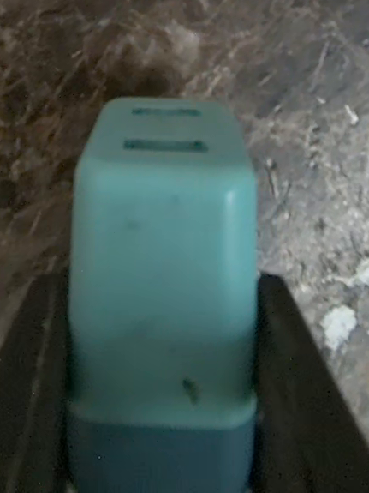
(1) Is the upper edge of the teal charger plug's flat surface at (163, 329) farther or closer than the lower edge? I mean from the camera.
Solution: closer
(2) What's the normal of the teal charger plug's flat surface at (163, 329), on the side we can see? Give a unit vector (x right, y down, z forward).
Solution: (0.03, 0.39, -0.92)
